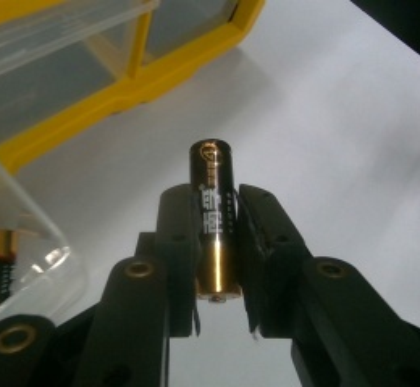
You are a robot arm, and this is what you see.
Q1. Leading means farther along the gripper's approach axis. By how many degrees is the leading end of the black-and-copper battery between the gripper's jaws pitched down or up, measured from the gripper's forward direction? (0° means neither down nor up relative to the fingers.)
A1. 56 degrees up

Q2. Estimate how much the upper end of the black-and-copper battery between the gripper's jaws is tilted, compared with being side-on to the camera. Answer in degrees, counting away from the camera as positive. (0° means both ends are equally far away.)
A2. 13

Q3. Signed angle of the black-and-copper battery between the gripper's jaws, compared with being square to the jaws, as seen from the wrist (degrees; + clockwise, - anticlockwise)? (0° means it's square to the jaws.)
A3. -2

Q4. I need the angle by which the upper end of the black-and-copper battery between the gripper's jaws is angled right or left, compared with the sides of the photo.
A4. 3 degrees left

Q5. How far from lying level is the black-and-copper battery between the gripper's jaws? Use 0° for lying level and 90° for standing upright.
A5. 9 degrees

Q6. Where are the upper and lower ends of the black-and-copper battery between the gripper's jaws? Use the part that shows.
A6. (x=211, y=139) and (x=221, y=302)

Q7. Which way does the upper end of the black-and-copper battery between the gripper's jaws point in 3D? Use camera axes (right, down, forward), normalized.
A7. (-0.05, -0.96, 0.28)

